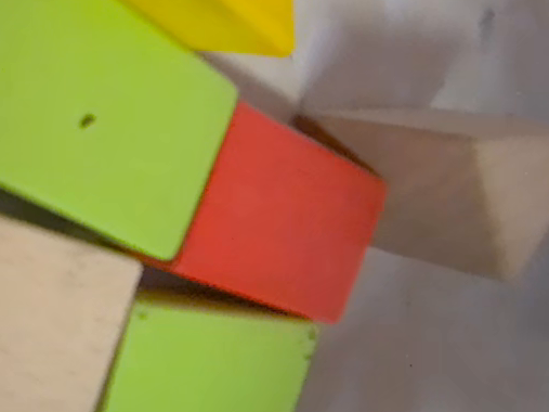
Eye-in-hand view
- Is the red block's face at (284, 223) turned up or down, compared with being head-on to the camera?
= Down.
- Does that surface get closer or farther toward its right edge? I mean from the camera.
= Farther.
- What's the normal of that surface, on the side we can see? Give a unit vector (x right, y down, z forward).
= [0.87, 0.24, -0.44]
